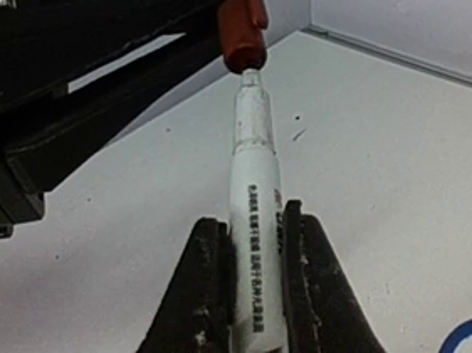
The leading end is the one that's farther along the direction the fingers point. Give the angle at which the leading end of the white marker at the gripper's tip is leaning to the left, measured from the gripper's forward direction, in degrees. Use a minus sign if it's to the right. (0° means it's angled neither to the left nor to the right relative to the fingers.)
1

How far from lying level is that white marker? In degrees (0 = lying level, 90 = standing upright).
2 deg

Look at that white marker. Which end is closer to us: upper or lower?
lower

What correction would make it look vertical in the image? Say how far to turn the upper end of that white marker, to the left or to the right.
turn it right by 2 deg

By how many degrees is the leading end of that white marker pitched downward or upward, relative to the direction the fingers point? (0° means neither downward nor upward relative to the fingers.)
down by 4 deg

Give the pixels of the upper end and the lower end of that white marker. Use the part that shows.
(251, 71) and (262, 352)

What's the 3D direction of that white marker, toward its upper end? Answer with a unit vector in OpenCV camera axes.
[0.00, -0.70, 0.71]

